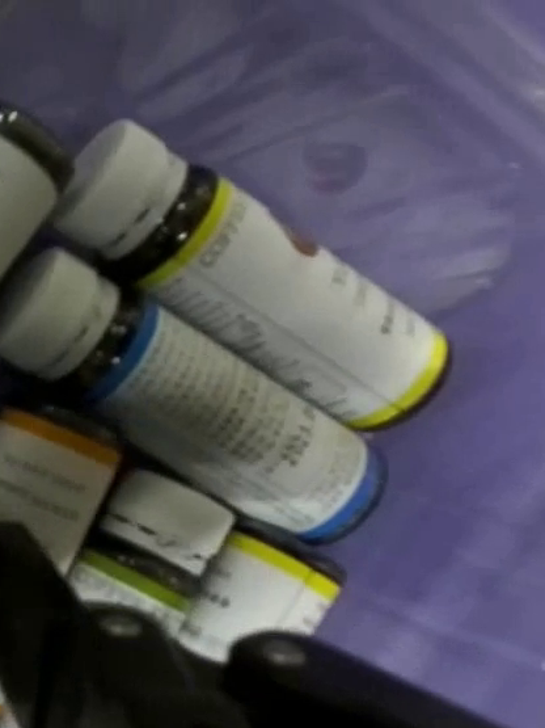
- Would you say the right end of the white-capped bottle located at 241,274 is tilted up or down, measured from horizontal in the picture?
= down
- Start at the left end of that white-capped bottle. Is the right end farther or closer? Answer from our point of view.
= farther
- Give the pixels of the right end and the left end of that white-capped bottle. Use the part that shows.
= 426,401 and 75,160
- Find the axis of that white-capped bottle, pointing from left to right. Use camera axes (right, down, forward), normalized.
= (0.71, 0.56, 0.43)
